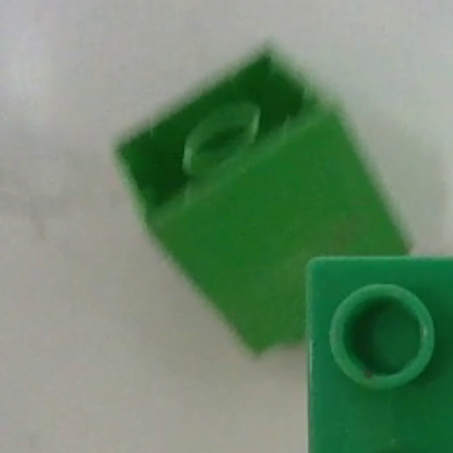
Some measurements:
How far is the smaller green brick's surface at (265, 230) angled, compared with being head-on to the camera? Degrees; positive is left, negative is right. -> -17
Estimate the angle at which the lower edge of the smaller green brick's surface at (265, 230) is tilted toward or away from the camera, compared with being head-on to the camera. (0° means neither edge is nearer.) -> away by 25 degrees
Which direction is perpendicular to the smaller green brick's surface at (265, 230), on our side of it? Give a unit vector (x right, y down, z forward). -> (0.23, 0.41, -0.88)
